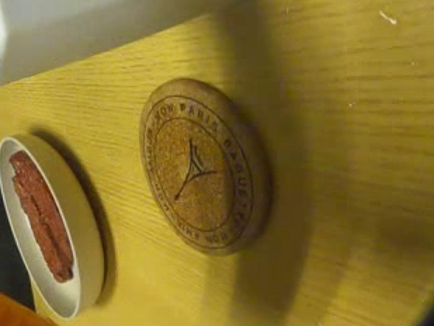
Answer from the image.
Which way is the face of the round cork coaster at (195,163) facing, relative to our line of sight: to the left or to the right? Left
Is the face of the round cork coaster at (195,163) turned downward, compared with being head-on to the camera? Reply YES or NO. YES
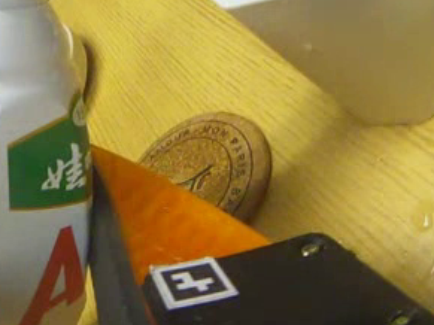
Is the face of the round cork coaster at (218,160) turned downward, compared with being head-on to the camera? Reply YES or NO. NO
